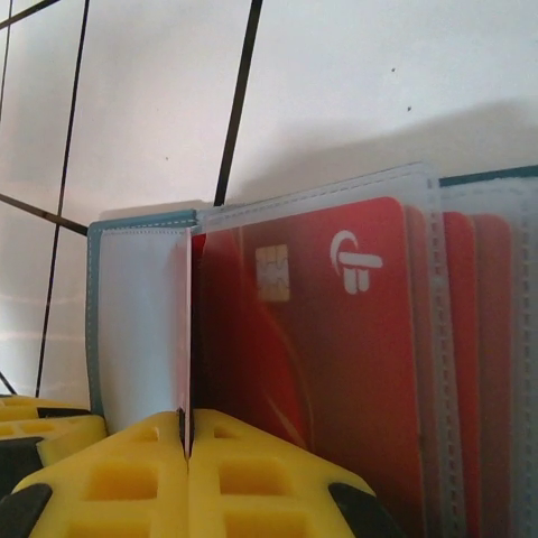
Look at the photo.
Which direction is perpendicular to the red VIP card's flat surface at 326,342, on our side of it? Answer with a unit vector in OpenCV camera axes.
[-0.61, -0.01, -0.79]
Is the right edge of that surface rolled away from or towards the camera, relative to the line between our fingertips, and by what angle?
Towards by 48°.
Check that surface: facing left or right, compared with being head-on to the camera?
Left.
